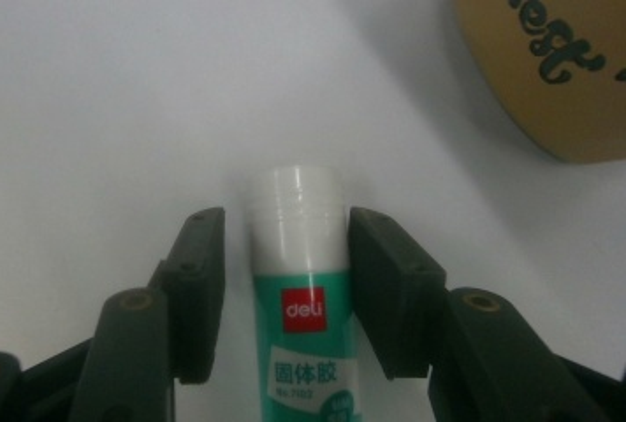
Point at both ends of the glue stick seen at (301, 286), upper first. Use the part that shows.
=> (293, 166) and (309, 421)
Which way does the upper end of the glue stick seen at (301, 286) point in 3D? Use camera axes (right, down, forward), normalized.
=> x=-0.07, y=-0.99, z=0.13
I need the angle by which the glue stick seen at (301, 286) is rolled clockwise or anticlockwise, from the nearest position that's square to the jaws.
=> 3 degrees anticlockwise.
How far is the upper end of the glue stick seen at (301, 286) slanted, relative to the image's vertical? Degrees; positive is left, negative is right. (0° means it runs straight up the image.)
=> 4
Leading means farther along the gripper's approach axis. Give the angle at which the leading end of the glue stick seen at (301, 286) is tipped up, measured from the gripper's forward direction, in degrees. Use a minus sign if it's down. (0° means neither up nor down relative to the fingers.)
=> 64
